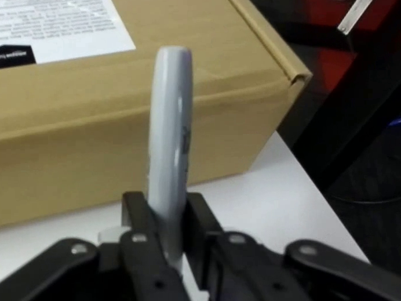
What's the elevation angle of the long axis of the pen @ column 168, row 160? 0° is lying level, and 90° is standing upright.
43 degrees
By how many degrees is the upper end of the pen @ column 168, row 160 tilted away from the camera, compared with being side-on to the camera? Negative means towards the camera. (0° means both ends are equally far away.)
-7
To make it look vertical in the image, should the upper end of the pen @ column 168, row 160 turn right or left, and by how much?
turn it left by 2 degrees
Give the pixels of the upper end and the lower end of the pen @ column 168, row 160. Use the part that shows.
column 172, row 46 and column 165, row 270
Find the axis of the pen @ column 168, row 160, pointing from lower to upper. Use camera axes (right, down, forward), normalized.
(0.03, -0.99, -0.10)
